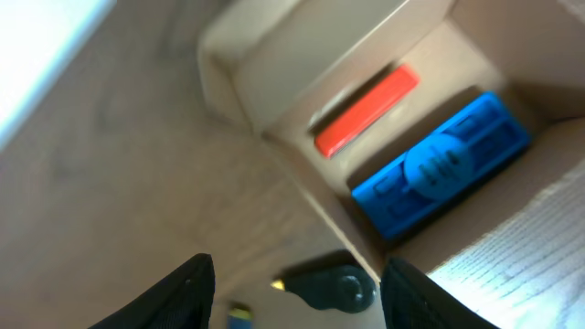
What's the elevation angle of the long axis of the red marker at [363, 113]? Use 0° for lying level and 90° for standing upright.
3 degrees
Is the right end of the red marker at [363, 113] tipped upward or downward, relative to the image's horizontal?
upward
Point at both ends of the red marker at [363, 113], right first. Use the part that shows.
[413, 72] and [318, 150]
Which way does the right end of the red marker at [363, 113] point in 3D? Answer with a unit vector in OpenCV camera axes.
(0.75, -0.62, -0.21)
